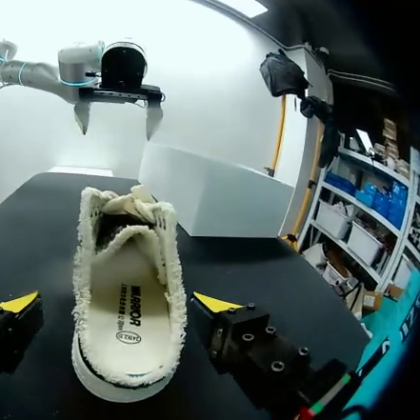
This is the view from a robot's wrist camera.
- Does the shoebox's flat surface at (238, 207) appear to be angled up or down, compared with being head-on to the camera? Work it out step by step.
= Normal (right, down, forward): (0.52, 0.40, -0.75)
Result: Down
